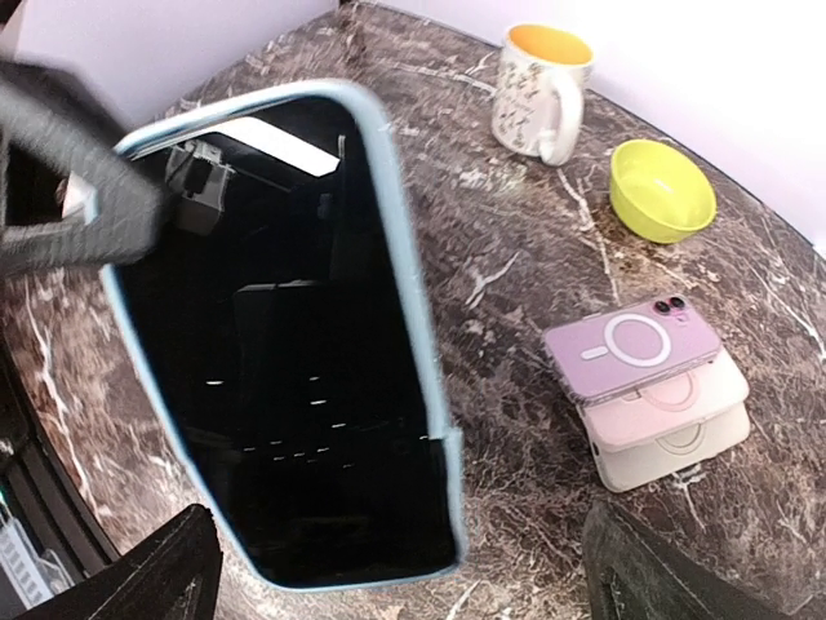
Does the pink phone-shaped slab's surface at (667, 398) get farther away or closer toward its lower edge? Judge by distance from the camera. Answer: Closer.
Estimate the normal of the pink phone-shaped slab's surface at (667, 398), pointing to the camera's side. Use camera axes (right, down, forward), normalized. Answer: (-0.05, -0.63, -0.78)
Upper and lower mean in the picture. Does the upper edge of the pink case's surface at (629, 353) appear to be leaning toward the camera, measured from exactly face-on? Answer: No.
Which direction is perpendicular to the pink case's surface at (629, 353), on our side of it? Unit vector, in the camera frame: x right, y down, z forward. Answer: (-0.10, -0.70, -0.70)
